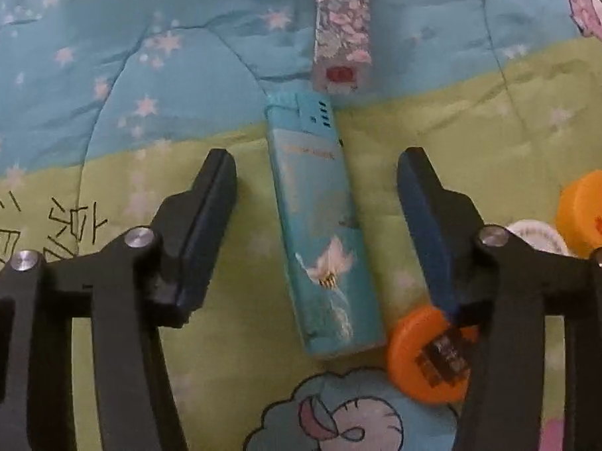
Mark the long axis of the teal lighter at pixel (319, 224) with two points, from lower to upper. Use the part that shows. (345, 355) and (295, 90)
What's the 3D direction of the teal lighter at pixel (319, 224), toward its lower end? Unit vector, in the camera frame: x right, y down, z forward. [0.16, 0.96, -0.22]
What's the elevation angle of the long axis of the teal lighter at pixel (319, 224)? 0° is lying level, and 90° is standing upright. 0°.
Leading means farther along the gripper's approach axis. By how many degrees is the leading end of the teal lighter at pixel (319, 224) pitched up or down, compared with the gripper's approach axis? 38° up.
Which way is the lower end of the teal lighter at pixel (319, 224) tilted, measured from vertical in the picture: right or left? Right.
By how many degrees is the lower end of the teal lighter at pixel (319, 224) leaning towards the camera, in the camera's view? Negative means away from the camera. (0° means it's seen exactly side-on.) 14
